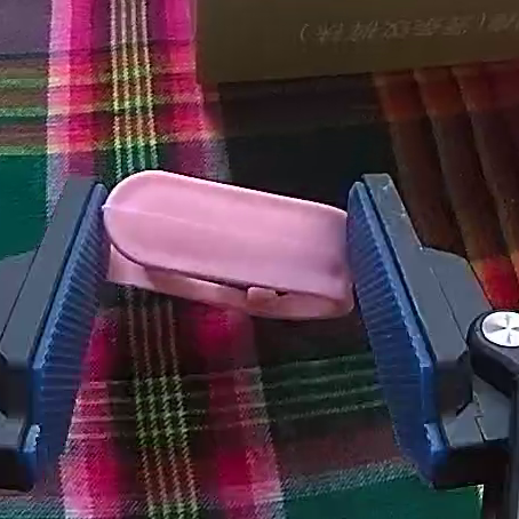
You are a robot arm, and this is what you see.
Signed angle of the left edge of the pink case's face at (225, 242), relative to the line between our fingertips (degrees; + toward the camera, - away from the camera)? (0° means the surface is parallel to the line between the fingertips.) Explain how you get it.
Normal (right, down, forward): (0.09, -0.27, -0.96)
Line between the fingertips: (1.00, -0.01, 0.06)
Result: 2

